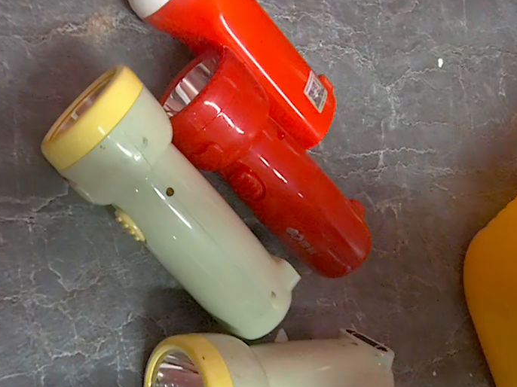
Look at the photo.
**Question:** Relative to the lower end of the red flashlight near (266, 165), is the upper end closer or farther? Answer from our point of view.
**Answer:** Closer.

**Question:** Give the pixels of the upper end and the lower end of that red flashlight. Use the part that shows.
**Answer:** (178, 75) and (361, 263)

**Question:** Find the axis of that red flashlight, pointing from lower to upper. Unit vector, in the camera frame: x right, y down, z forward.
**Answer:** x=-0.59, y=-0.57, z=-0.57

